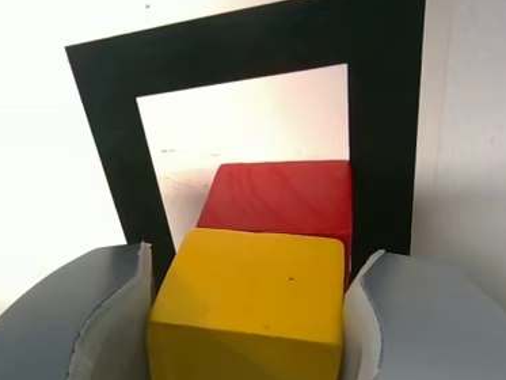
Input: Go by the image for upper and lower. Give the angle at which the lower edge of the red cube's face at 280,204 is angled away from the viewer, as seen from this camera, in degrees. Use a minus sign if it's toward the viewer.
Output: -61
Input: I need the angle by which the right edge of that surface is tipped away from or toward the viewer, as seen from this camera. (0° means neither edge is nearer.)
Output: Toward the viewer by 2°.
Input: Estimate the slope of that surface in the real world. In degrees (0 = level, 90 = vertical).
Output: 89°.
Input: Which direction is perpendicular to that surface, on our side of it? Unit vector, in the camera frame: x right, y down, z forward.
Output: x=-0.05, y=-0.89, z=-0.46
